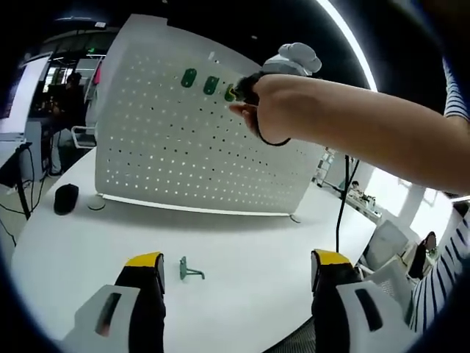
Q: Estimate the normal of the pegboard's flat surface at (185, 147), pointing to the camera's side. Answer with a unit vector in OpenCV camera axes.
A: (0.41, 0.41, -0.82)
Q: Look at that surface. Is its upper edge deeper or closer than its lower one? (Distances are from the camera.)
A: Closer.
